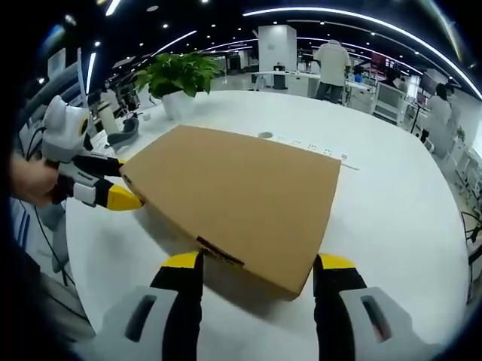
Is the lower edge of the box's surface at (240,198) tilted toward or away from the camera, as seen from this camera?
toward
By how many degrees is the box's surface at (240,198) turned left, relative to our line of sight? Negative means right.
9
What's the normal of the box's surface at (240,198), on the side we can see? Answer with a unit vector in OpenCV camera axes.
[-0.12, -0.70, -0.70]
